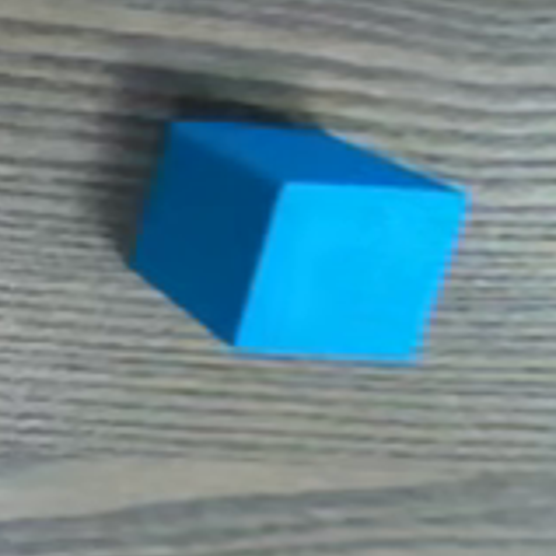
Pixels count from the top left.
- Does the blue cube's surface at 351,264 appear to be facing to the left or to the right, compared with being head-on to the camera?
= to the right
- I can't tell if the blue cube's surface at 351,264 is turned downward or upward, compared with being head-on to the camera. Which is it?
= downward
